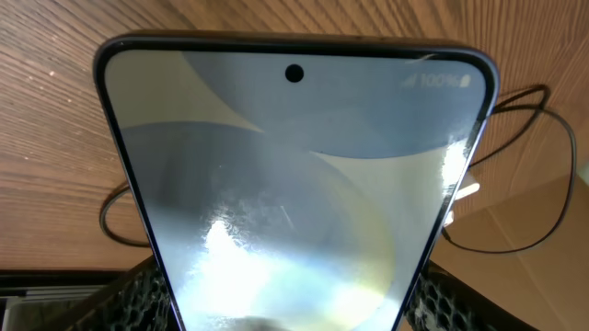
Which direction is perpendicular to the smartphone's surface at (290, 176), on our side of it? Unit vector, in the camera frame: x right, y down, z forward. (-0.04, 0.51, -0.86)
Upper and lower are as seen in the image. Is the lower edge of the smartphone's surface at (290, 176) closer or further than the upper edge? Further
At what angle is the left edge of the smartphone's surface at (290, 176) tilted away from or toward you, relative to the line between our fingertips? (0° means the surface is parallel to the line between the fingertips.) 2° away from me
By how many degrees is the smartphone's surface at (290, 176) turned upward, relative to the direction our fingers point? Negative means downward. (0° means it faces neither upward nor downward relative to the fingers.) -5
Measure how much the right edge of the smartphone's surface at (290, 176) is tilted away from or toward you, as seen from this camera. 3° toward me
